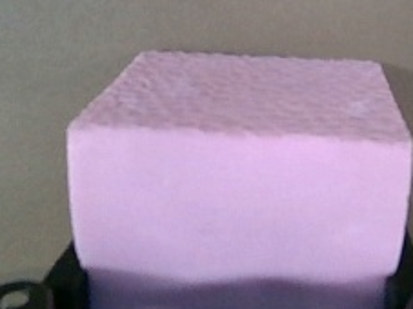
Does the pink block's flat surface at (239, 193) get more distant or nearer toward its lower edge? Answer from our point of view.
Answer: more distant
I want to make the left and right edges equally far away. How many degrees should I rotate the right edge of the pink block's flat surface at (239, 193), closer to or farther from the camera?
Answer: turn it farther from the camera by 6 degrees
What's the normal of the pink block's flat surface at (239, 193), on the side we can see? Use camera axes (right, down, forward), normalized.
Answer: x=-0.13, y=0.40, z=-0.91
